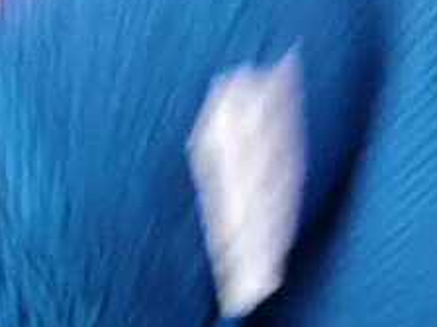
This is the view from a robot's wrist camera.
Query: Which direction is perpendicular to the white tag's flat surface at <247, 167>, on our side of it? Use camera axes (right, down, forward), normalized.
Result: [0.17, -0.21, -0.96]
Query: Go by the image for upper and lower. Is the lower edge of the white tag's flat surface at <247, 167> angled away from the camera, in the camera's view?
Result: No.
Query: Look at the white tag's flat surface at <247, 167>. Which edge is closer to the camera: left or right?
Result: Left.
